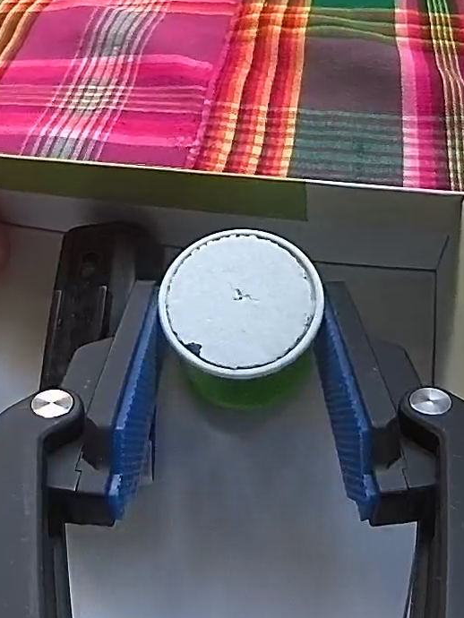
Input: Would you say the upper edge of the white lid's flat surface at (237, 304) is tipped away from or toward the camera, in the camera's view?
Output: away
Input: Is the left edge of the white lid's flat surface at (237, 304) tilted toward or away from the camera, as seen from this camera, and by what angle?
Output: away by 3°
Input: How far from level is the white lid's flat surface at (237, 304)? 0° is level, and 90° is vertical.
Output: 8°
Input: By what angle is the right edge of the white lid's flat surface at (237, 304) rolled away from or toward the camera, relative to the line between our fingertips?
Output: toward by 4°
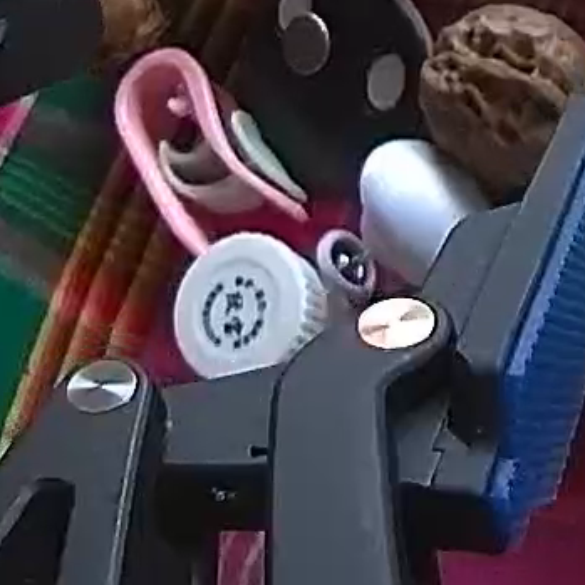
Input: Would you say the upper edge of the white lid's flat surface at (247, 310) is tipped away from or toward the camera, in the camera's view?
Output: away
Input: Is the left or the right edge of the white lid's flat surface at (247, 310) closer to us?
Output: right
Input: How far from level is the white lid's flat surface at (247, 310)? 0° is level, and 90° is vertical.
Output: 1°
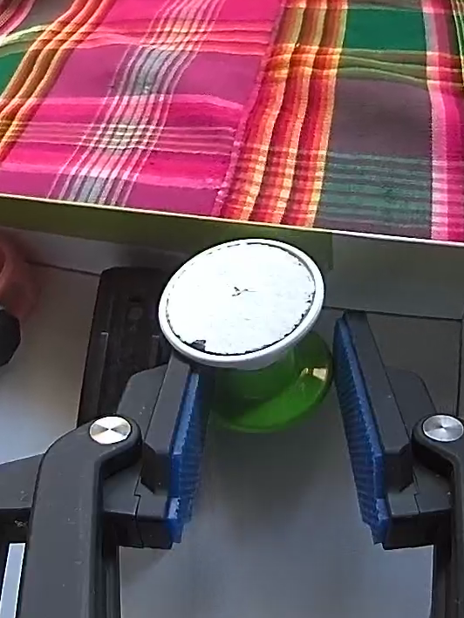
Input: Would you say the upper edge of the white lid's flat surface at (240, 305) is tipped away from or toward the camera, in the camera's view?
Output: away
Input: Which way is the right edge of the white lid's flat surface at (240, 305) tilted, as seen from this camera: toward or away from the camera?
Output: toward
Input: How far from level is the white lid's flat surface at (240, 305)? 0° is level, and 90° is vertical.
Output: 10°
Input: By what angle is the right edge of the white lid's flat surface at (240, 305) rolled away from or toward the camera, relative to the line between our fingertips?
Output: toward by 9°
